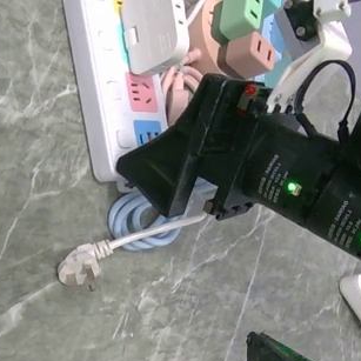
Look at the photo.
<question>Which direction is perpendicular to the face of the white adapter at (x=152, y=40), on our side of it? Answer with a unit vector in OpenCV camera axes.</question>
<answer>x=-0.61, y=0.04, z=-0.79</answer>
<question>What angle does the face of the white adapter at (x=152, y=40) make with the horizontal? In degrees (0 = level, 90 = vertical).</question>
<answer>85°</answer>
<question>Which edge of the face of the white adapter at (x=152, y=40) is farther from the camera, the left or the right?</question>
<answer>the left edge</answer>
